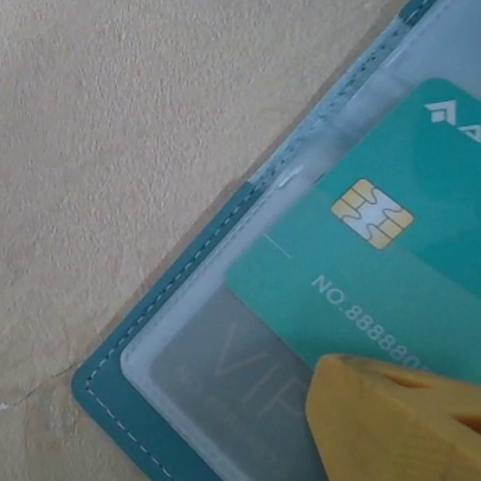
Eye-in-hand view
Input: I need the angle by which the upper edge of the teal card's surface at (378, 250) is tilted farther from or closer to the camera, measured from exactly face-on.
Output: Farther by 6°.
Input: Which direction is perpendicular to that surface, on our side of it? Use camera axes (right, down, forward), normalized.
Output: [0.01, -0.12, -0.99]
